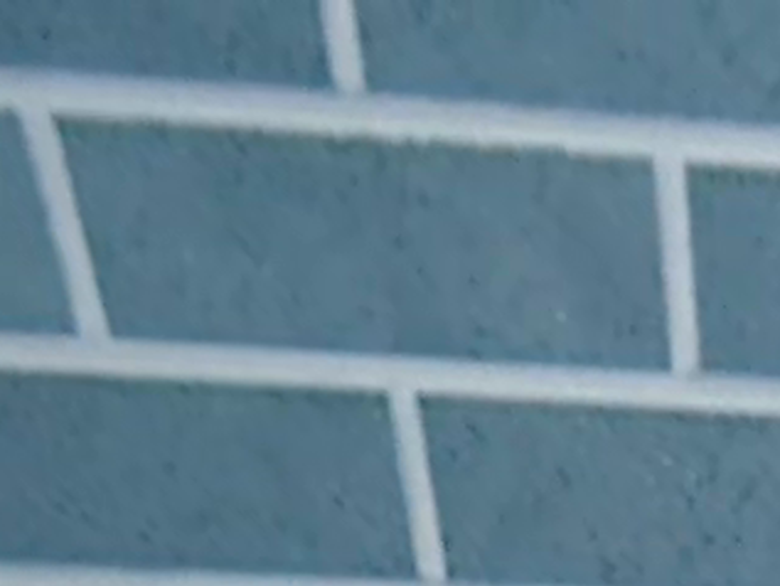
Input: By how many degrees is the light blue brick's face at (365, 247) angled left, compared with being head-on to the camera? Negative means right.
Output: 13
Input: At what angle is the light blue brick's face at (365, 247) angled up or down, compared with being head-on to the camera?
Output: down by 5 deg
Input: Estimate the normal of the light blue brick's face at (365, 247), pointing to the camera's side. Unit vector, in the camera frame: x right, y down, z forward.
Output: [-0.22, 0.09, -0.97]
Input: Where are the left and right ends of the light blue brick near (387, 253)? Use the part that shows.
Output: (86, 241) and (661, 264)
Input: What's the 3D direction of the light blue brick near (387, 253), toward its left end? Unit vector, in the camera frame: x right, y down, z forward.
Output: [-0.97, 0.08, 0.23]
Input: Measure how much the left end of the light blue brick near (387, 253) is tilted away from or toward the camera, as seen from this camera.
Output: away from the camera by 13 deg
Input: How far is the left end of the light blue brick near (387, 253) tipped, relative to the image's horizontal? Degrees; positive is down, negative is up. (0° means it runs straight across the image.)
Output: -2
